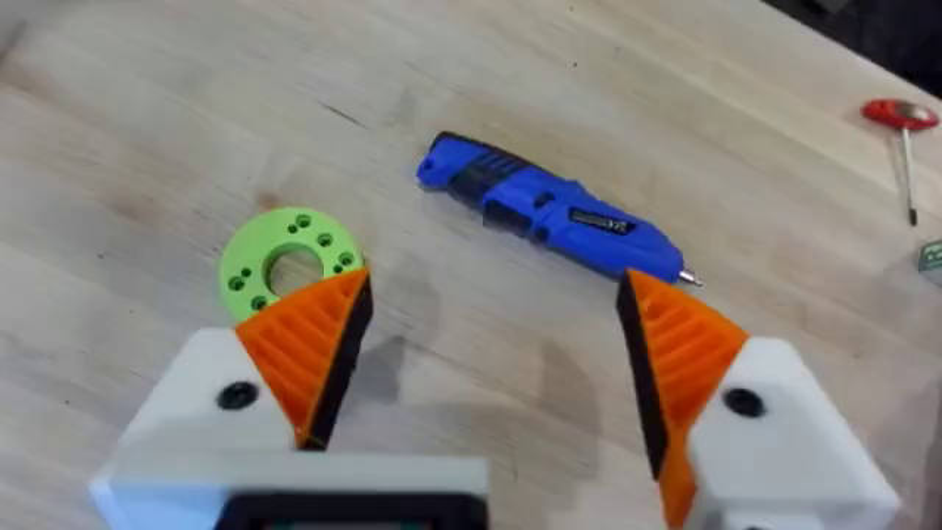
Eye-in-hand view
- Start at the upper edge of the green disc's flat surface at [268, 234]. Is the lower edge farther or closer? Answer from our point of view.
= closer
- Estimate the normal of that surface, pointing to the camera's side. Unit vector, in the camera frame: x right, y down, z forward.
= [0.19, -0.25, -0.95]
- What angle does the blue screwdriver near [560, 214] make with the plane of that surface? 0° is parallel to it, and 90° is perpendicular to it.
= 2 deg
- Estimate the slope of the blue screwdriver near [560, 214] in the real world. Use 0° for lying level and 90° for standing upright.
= 3 deg
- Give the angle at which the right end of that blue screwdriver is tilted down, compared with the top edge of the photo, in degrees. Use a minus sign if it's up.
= 26
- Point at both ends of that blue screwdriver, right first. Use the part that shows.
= [702, 282] and [426, 150]
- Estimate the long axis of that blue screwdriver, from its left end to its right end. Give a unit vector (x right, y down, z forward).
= [0.90, 0.43, 0.03]
